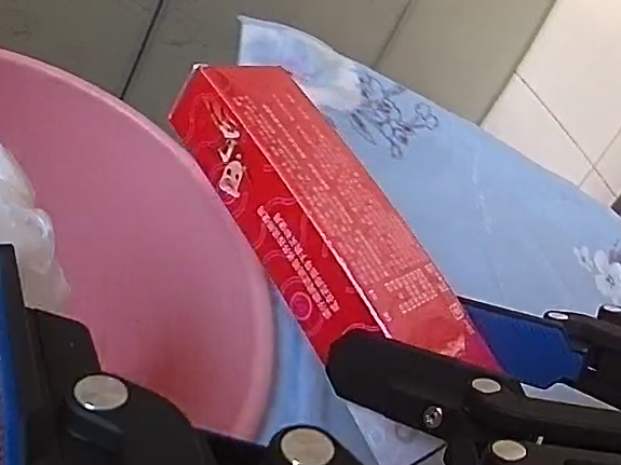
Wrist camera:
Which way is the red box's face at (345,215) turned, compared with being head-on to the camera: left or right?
Right.
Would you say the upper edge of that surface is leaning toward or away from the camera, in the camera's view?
Away.
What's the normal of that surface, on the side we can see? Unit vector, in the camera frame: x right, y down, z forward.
[0.51, -0.61, -0.60]
